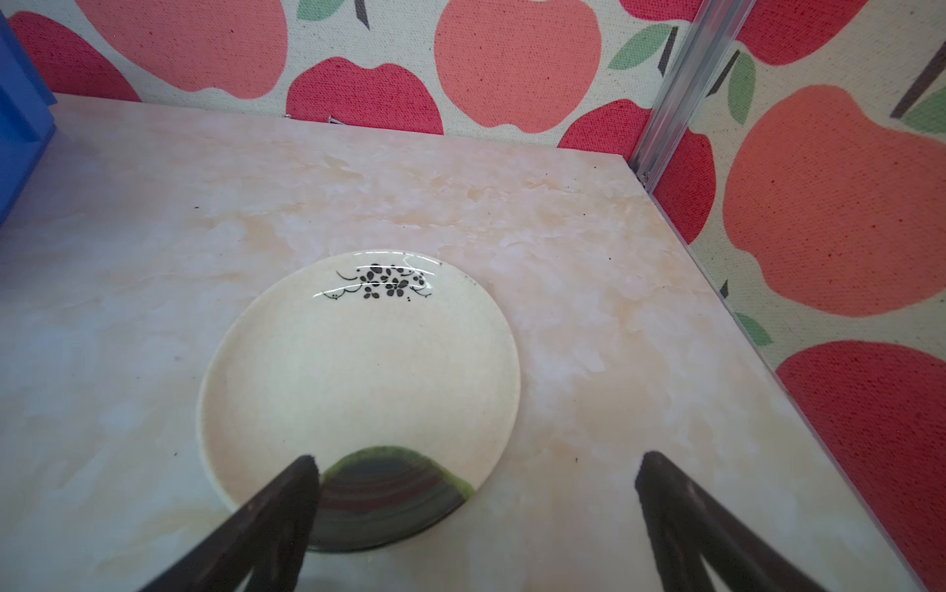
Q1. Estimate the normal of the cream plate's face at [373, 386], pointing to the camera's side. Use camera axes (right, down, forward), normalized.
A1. [0.12, -0.65, -0.75]

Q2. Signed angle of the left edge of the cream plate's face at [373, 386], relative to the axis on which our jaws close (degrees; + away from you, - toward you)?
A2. -7

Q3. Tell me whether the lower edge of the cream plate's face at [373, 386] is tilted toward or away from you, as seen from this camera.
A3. toward

